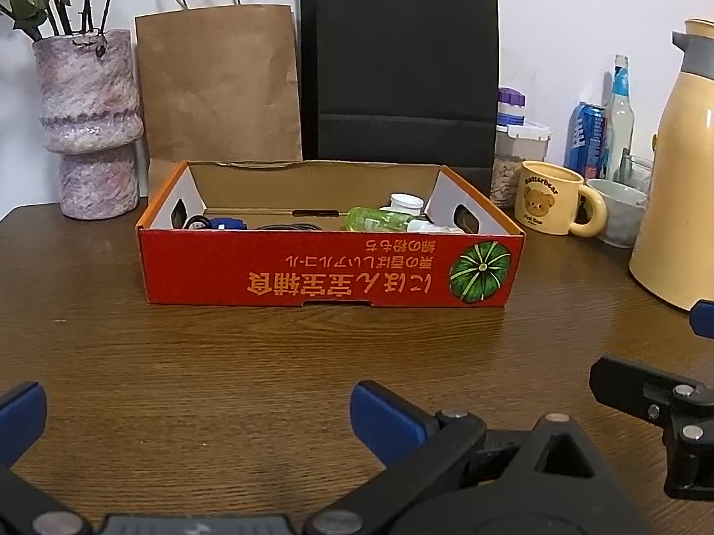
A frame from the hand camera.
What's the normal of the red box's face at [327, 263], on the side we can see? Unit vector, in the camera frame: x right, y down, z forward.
[0.16, 0.50, -0.85]

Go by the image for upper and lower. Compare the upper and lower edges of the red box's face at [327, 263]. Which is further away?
the lower edge

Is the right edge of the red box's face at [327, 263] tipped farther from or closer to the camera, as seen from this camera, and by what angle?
farther from the camera by 7°

